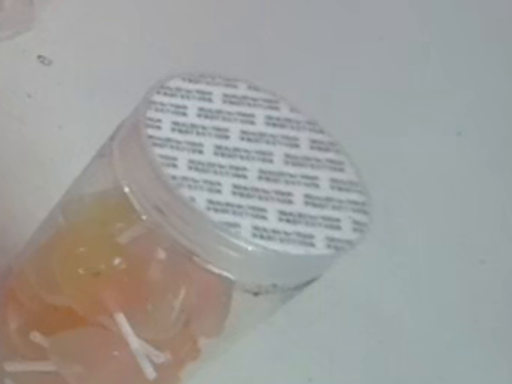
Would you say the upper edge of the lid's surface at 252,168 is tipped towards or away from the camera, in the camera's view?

Away from the camera.

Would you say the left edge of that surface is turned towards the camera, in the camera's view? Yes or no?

Yes.

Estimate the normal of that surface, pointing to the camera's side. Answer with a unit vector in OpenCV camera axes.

(0.50, -0.55, -0.67)

